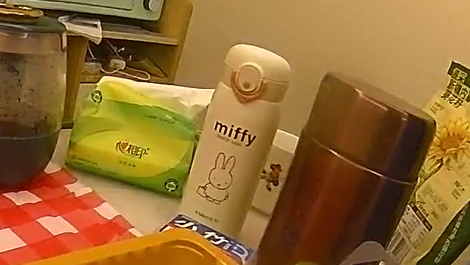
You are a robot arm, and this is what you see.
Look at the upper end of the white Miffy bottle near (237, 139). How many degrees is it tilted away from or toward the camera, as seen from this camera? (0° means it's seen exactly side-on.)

17° toward.

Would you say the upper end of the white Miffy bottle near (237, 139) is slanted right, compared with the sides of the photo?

Yes.

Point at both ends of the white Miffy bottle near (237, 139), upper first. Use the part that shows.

(263, 49) and (208, 228)

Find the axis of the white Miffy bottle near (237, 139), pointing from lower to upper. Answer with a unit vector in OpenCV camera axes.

(0.30, -0.92, -0.27)

